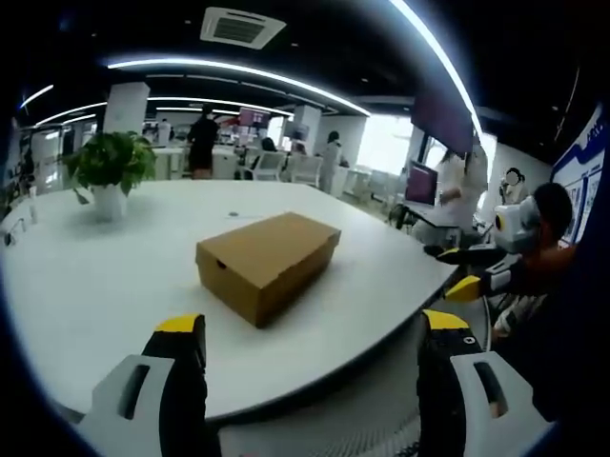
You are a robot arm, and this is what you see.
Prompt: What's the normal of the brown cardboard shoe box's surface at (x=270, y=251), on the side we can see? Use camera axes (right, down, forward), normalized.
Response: (0.19, -0.90, -0.39)

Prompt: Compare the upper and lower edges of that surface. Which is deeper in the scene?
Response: The upper edge

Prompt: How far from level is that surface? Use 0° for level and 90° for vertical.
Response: 0 degrees

